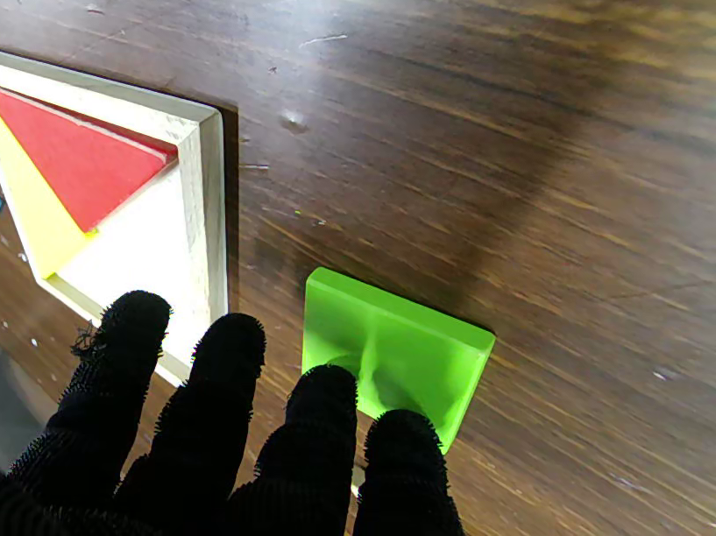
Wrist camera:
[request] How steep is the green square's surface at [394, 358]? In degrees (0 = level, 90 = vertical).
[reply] 1 degree
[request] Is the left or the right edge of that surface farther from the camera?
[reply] Left
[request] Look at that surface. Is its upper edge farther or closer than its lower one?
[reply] Closer
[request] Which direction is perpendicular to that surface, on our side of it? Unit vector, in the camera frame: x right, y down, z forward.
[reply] x=-0.44, y=0.54, z=-0.72
